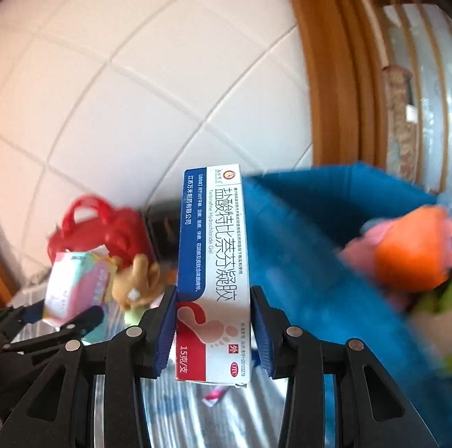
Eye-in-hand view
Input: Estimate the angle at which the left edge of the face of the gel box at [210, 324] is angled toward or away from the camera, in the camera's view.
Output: away from the camera by 6°
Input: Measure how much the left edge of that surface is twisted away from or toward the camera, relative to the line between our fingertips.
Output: away from the camera by 6°
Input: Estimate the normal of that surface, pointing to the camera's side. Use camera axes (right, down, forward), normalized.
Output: x=-0.05, y=-0.48, z=-0.88
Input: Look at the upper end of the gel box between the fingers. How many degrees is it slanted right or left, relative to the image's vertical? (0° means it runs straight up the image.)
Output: 0°
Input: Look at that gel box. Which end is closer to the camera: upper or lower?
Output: the lower end
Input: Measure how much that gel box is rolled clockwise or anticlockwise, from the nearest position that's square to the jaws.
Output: 0°
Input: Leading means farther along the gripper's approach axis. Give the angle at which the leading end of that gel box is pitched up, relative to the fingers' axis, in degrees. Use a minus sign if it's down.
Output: 52
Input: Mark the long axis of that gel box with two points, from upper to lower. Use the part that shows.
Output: [213, 164] and [214, 387]
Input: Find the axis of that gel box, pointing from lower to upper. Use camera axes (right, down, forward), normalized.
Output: x=-0.03, y=-0.90, z=0.44
